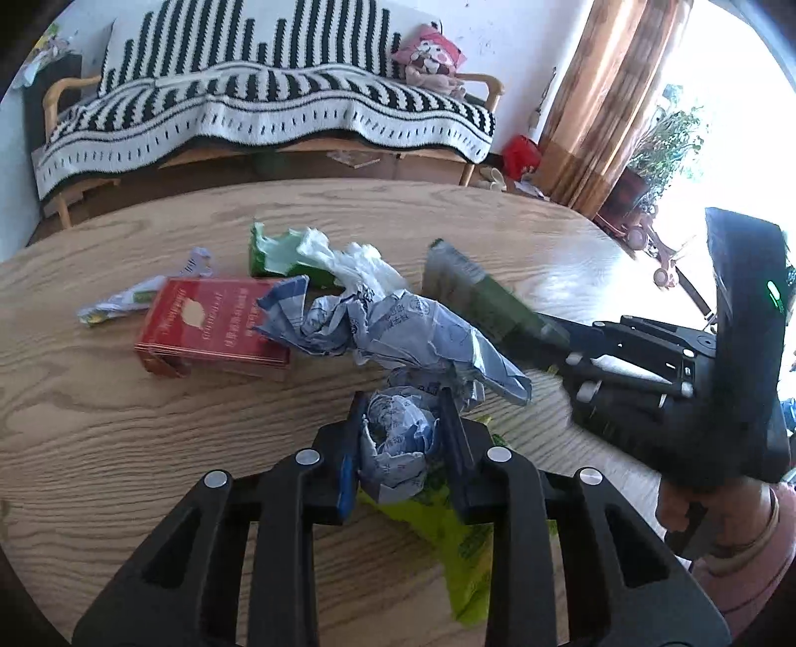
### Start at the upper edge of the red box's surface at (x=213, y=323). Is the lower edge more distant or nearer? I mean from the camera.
Nearer

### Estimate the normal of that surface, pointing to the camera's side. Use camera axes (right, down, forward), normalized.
x=0.26, y=-0.60, z=-0.76

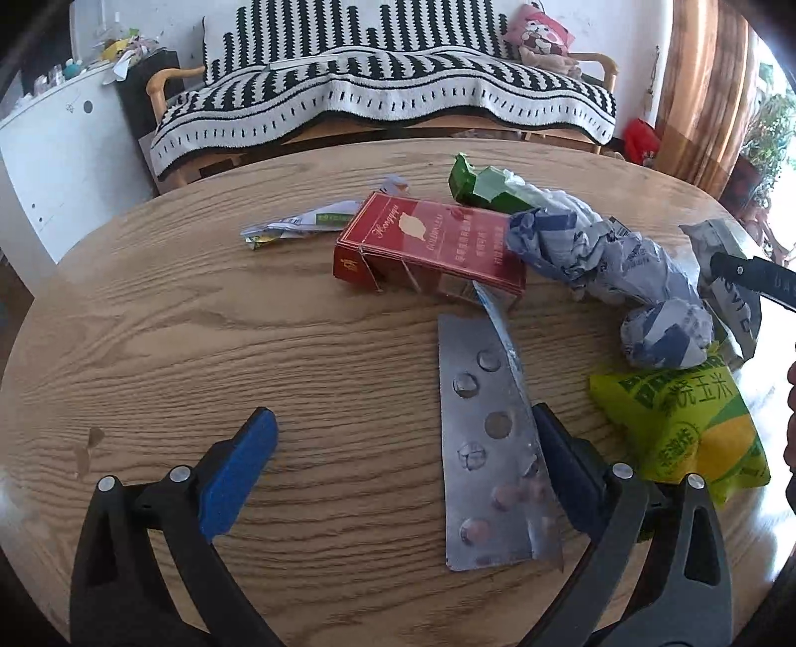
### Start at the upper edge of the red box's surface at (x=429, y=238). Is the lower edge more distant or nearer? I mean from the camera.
Nearer

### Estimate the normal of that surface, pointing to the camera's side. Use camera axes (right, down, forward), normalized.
x=0.03, y=-0.54, z=-0.84

